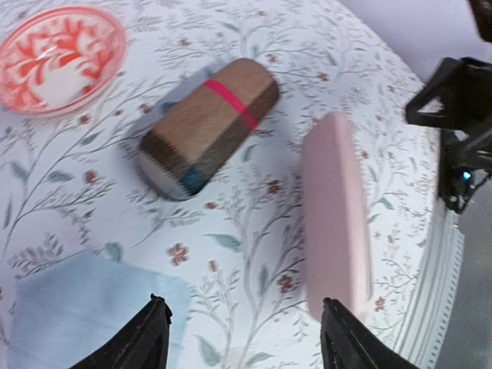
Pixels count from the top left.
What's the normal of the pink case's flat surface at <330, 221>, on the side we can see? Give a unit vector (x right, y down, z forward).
x=-0.93, y=-0.07, z=-0.37
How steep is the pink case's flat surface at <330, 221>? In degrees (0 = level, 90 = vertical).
89°.
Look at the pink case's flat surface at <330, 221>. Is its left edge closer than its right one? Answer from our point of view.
No.
